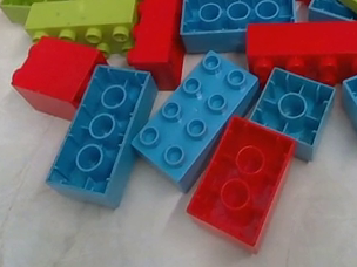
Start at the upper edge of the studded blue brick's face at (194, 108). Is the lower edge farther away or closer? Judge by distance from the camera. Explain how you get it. Normal (right, down, forward): (-0.22, -0.40, -0.89)
Result: Closer.
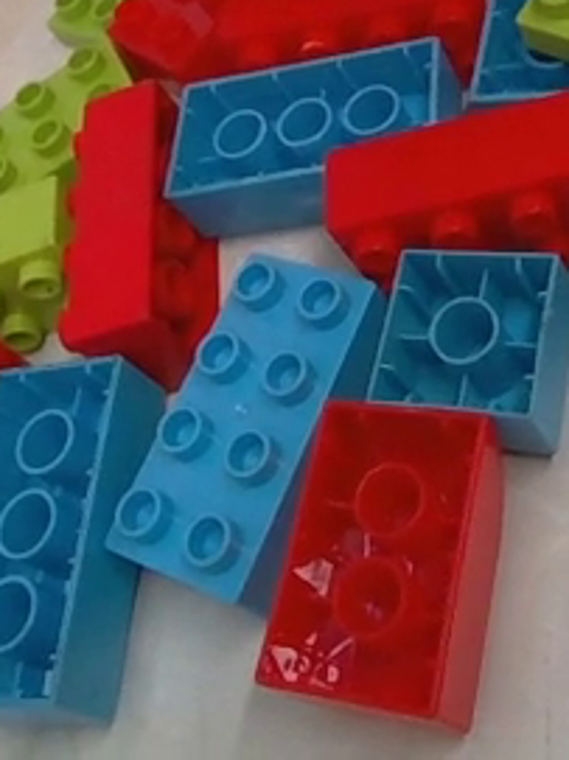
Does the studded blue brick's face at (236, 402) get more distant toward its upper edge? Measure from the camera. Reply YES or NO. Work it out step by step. Normal (right, down, forward): (-0.43, -0.38, -0.82)
Result: YES
